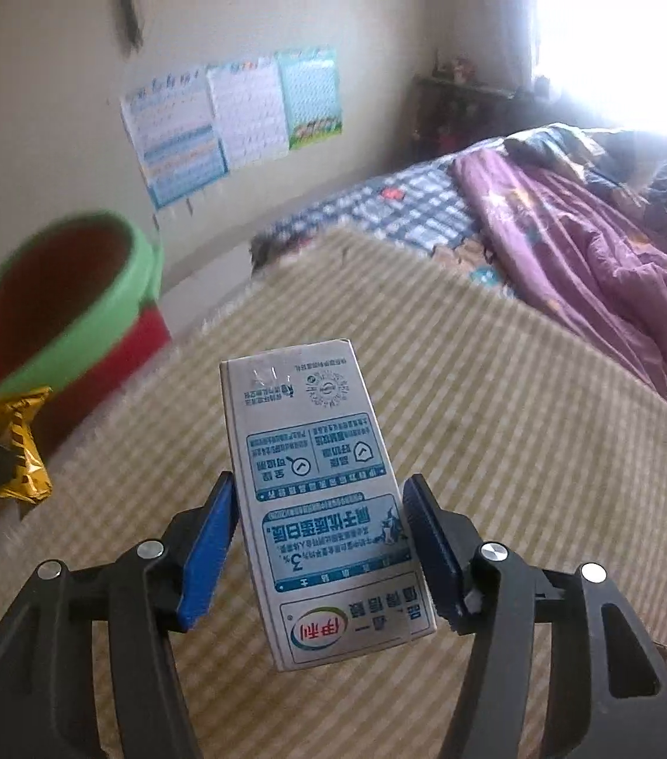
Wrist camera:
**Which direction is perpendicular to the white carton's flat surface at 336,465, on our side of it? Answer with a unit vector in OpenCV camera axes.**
(0.04, -0.49, -0.87)

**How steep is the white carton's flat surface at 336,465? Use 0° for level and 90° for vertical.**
8°

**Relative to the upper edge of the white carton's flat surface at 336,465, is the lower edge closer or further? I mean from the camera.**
closer

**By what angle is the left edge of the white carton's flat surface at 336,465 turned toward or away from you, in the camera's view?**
3° toward

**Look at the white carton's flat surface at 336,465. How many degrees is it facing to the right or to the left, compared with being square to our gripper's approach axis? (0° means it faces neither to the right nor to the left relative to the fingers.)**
1° right

